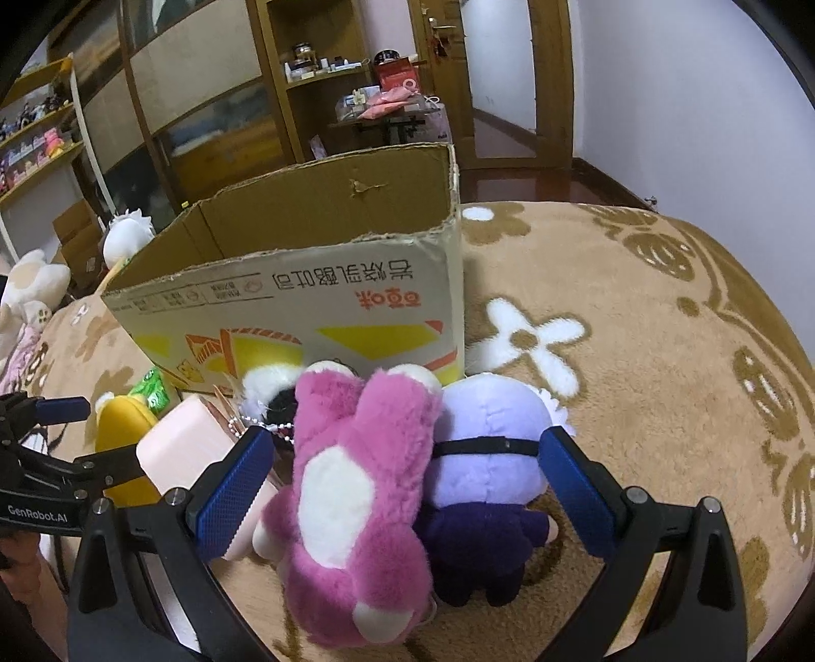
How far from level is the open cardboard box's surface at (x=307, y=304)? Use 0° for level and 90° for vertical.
88 degrees
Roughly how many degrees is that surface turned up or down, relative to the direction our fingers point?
Down by 35 degrees
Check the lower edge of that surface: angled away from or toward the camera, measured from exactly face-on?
Away from the camera
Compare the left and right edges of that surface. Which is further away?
The left edge
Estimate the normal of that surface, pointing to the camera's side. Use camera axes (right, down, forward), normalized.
(-0.10, 0.74, -0.66)
